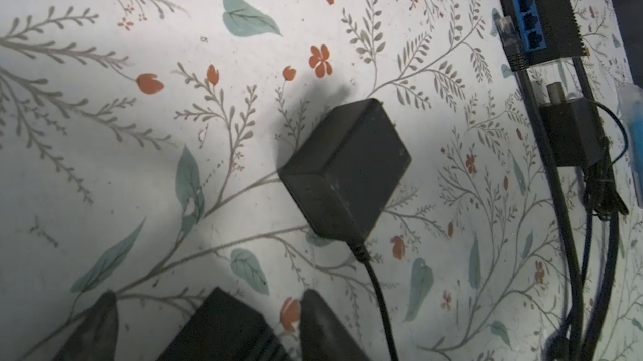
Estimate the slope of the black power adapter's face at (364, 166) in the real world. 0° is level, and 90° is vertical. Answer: 2°.
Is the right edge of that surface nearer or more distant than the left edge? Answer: More distant.
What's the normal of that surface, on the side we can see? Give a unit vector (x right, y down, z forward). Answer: x=0.74, y=0.00, z=-0.67
